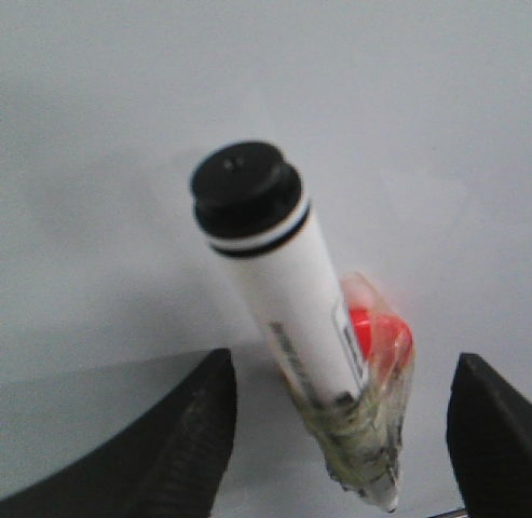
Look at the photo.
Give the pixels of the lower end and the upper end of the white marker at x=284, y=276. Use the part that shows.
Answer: x=343, y=407 and x=226, y=147
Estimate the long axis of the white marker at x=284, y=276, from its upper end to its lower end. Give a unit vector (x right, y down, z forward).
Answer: (0.32, 0.68, 0.66)
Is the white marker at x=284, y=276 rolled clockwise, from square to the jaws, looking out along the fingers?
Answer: No.
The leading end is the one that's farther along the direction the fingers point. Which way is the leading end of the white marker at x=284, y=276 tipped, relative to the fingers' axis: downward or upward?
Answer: Down.
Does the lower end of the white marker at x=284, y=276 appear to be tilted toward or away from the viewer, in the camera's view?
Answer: Away.
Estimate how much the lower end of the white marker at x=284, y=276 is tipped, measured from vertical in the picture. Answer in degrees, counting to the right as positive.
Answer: 24
